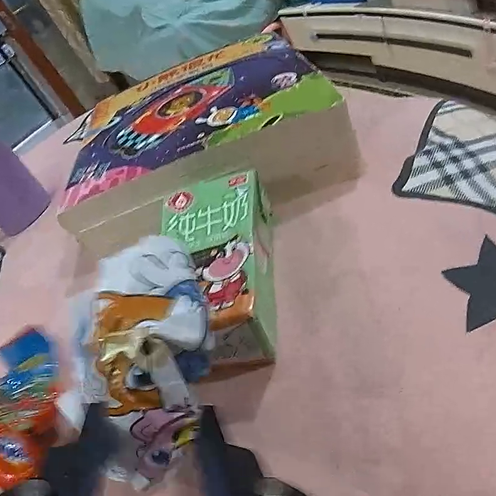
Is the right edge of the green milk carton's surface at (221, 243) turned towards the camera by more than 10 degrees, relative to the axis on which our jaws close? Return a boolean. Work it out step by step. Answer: Normal (right, down, forward): [-0.32, -0.66, -0.68]
Line between the fingertips: [0.97, 0.03, 0.26]
Result: true
